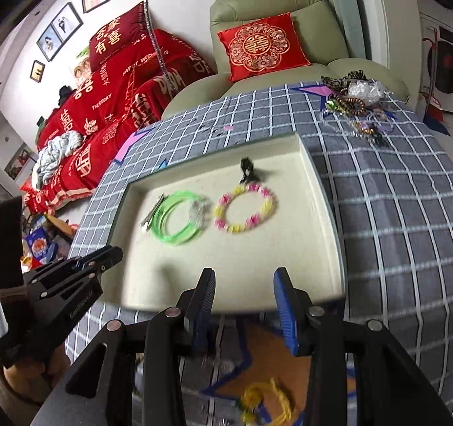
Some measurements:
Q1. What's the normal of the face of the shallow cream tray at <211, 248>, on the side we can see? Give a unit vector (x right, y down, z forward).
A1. [-0.35, -0.54, -0.77]

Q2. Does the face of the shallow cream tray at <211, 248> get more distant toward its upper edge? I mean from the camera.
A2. Yes

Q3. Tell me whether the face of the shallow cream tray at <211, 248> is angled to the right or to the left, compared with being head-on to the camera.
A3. To the left

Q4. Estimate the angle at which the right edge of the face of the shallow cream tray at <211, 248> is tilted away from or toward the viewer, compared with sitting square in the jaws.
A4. Toward the viewer by 17 degrees

